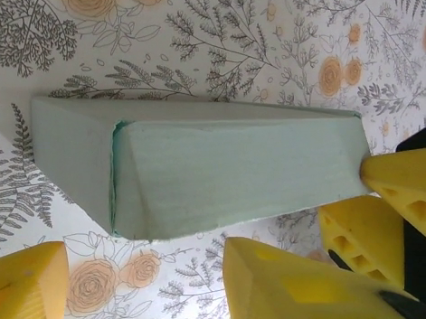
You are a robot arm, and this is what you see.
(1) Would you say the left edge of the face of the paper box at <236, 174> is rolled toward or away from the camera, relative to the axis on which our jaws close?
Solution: toward the camera
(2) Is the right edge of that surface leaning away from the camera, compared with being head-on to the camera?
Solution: yep
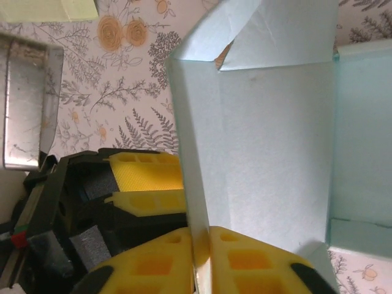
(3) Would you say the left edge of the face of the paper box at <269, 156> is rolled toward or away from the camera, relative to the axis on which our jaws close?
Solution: toward the camera
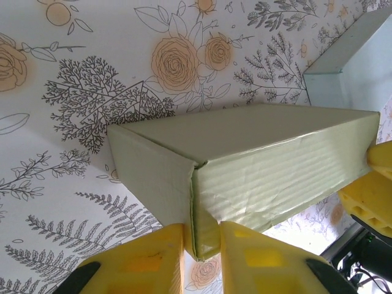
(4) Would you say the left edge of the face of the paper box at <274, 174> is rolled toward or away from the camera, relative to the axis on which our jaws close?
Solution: toward the camera
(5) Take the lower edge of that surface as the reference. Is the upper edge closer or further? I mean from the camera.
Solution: closer
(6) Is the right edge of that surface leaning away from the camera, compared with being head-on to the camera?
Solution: yep
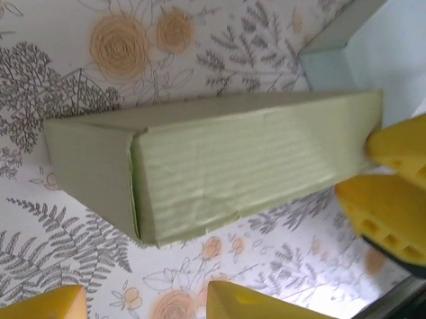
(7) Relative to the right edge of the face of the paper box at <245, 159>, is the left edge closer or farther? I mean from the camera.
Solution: closer
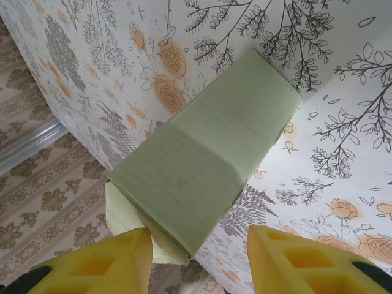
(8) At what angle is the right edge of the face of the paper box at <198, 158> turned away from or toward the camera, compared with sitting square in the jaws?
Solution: away from the camera by 18 deg
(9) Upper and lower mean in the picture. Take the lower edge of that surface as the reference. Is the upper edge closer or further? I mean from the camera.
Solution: further
